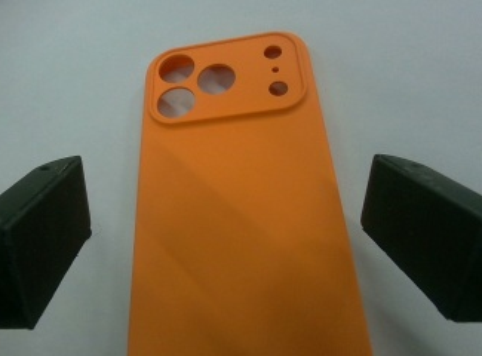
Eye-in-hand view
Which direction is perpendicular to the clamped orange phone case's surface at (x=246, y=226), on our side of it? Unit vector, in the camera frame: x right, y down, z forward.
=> (-0.07, -0.40, -0.92)
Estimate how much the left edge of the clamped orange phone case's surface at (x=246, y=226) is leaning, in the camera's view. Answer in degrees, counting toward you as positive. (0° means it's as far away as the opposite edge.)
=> -3
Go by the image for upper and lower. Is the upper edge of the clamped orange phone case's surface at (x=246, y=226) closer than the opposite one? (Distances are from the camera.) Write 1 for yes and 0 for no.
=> 0
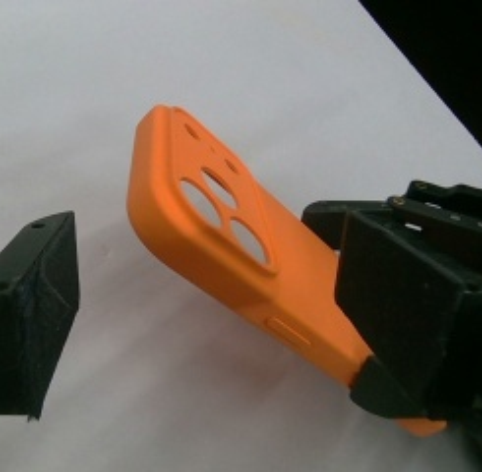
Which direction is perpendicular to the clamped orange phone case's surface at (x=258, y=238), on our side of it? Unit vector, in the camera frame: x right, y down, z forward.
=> (0.76, -0.55, -0.34)
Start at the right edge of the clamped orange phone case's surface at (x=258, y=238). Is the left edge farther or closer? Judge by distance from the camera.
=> closer
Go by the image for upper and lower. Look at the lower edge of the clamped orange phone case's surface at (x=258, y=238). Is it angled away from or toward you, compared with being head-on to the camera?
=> toward me
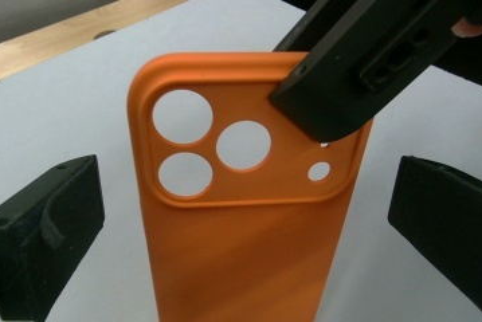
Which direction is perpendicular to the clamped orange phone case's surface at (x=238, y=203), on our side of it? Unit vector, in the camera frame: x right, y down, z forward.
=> (0.14, 0.49, -0.86)
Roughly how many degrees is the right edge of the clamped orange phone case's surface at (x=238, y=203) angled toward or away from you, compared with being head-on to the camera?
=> away from me by 10°
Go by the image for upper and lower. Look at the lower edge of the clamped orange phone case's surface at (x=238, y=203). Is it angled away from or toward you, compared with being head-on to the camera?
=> away from me
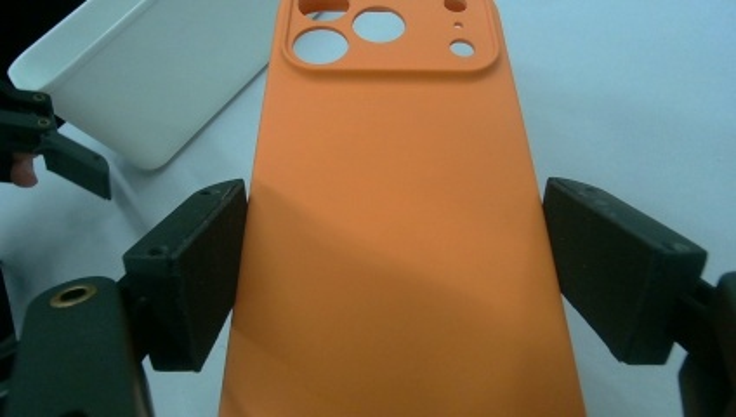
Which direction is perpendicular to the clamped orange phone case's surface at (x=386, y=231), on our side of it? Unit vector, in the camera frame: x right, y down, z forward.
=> (-0.01, -0.36, -0.93)
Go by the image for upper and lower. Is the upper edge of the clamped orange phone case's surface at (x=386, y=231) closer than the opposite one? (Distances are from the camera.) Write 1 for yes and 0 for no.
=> 0
